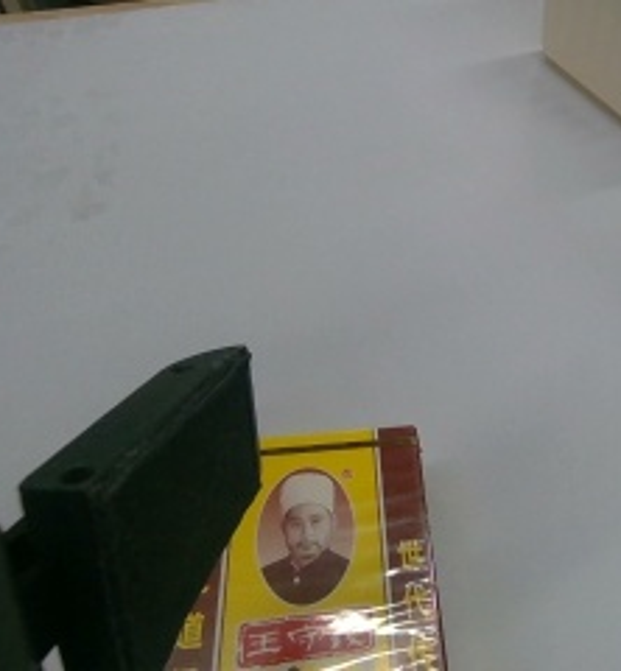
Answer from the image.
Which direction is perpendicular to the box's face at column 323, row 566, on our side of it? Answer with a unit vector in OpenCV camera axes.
(-0.10, -0.65, -0.75)

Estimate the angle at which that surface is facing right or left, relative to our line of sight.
6° left

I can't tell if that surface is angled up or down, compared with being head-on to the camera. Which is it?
up

